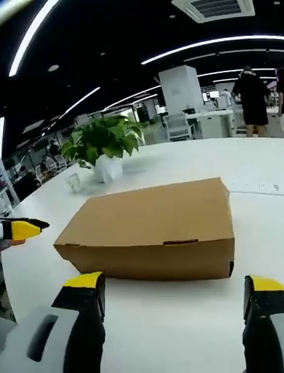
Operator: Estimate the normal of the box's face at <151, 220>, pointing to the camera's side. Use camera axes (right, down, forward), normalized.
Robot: (-0.32, -0.87, -0.39)
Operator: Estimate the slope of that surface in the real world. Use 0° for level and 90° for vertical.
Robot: 1°
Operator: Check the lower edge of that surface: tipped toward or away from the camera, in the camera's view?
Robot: toward
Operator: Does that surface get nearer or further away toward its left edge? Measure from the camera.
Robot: further away
